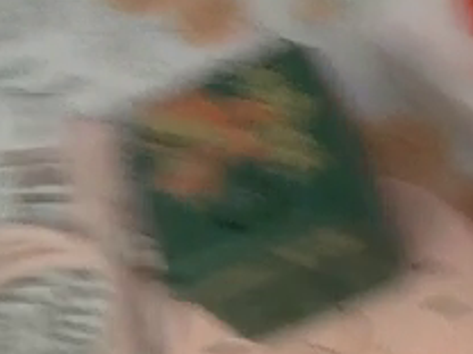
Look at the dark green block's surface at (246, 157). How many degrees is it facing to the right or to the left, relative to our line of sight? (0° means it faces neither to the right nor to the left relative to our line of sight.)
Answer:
Left by 22 degrees
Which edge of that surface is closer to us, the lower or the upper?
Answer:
Lower
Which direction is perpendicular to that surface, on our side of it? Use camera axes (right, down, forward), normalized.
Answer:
x=-0.34, y=-0.42, z=-0.84
